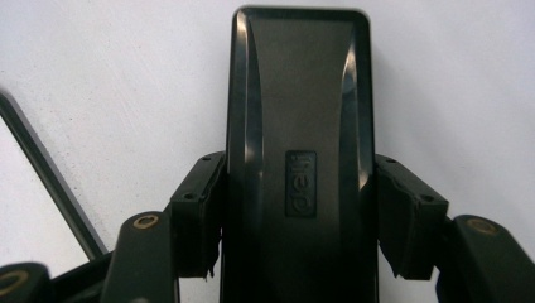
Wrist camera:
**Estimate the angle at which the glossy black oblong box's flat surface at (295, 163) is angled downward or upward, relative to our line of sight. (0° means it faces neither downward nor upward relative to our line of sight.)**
4° up

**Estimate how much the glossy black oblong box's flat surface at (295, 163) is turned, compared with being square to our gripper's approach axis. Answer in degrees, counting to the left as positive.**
0

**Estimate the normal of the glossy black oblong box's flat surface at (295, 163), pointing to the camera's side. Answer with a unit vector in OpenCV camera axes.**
x=0.01, y=-0.12, z=-0.99

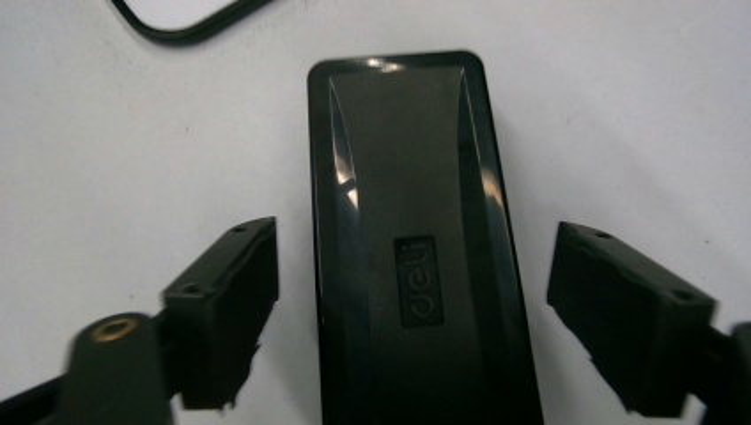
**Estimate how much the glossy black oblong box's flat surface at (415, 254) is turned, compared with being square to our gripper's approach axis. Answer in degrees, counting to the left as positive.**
3

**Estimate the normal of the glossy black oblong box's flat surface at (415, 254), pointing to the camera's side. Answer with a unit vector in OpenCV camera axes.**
x=-0.03, y=-0.25, z=-0.97

